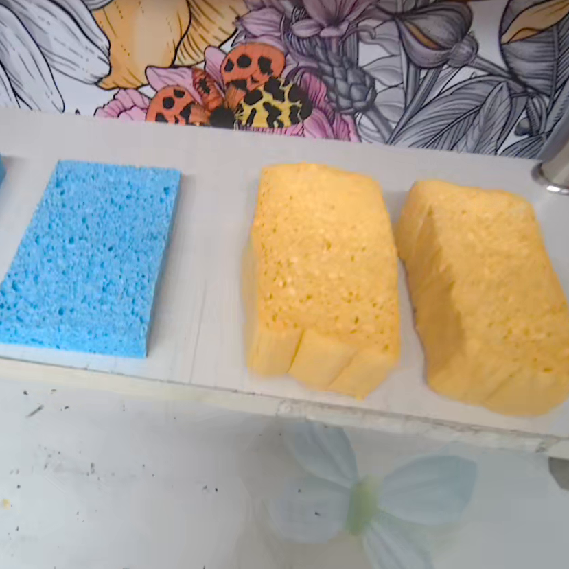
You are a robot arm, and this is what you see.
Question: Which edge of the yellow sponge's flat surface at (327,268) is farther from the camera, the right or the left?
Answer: The right edge

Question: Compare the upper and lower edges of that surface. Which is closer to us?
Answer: The lower edge

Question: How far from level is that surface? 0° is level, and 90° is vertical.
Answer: 1°

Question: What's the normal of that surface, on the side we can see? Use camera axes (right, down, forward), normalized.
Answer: (0.19, -0.68, -0.71)

